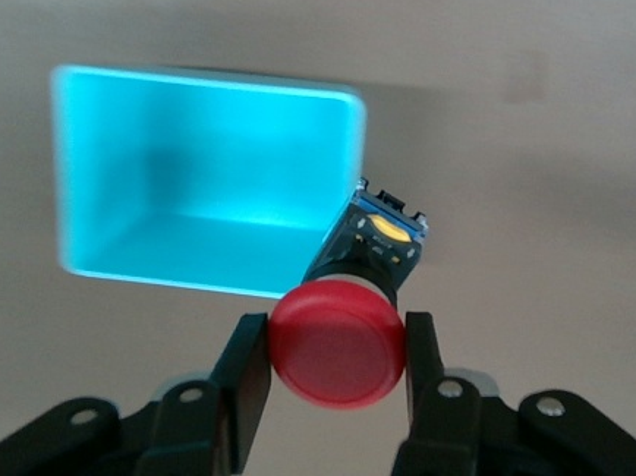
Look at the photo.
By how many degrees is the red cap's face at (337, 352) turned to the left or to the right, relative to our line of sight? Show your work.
Normal (right, down, forward): x=-0.19, y=0.42, z=-0.89
Result: 11 degrees left
